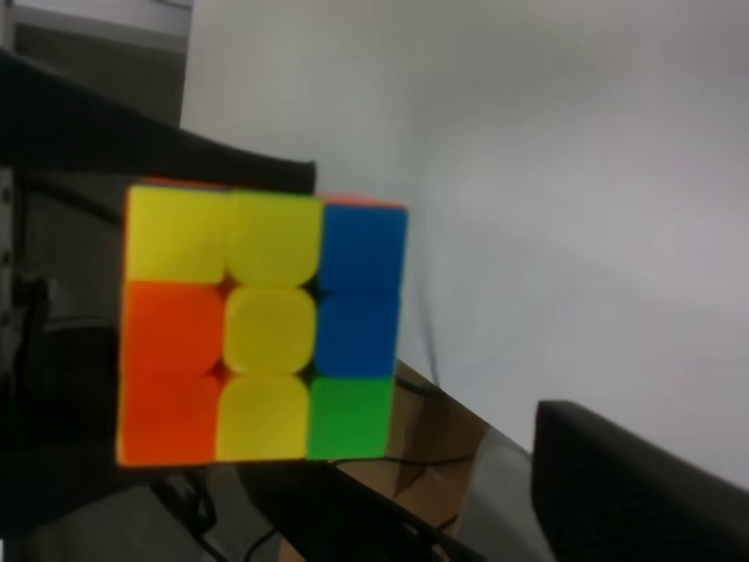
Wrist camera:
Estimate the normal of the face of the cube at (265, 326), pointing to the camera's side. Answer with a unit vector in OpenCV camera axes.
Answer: (0.24, 0.19, -0.95)
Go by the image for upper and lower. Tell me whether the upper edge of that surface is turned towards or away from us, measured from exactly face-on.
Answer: towards us
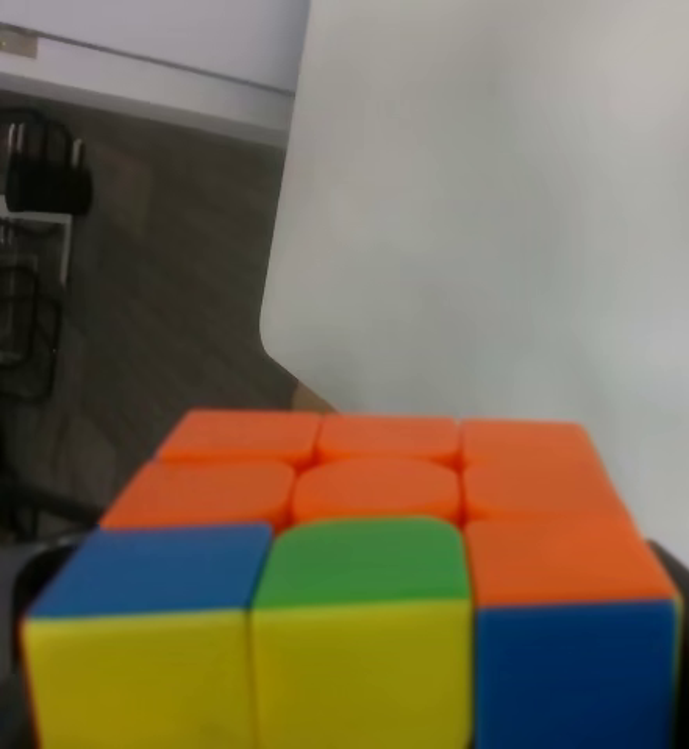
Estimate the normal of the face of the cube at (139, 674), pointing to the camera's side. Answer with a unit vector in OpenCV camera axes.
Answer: (-0.05, 0.26, -0.96)
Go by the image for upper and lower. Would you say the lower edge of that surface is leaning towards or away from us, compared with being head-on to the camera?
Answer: away from us
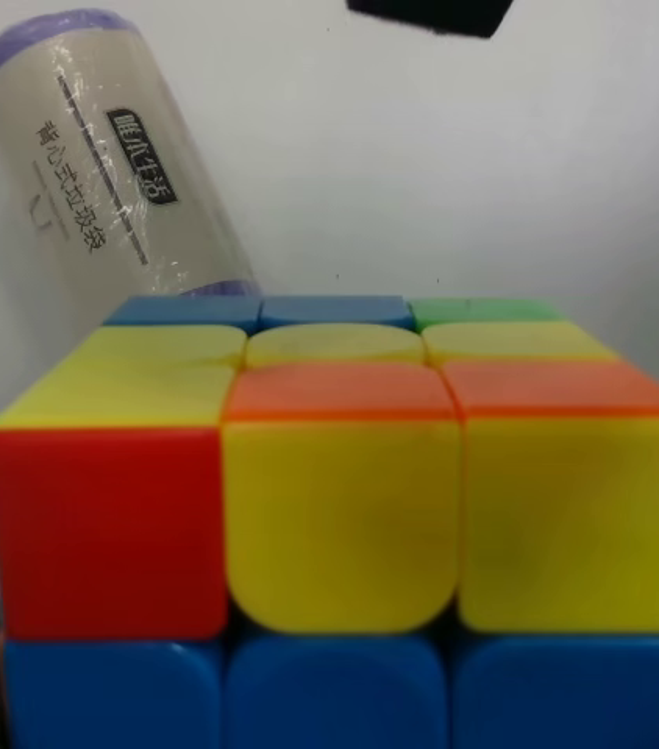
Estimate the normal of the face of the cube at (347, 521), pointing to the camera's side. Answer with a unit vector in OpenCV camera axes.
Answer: (0.01, 0.24, -0.97)
